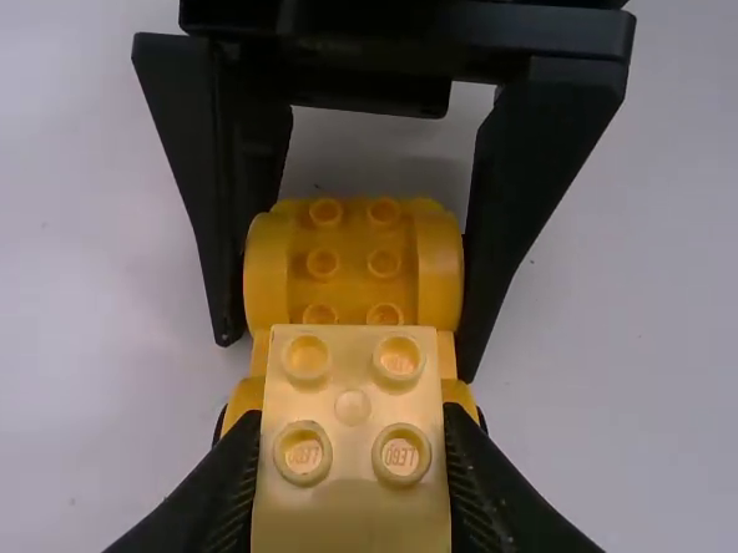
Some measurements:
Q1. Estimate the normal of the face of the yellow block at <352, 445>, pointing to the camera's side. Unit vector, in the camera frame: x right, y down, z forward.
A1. (0.00, -0.48, -0.88)

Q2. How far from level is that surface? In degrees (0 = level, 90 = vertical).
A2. 2°

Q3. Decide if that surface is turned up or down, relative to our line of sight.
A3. up

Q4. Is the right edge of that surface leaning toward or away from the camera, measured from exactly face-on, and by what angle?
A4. 2° toward

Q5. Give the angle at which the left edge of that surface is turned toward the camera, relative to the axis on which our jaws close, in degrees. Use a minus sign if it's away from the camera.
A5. -1

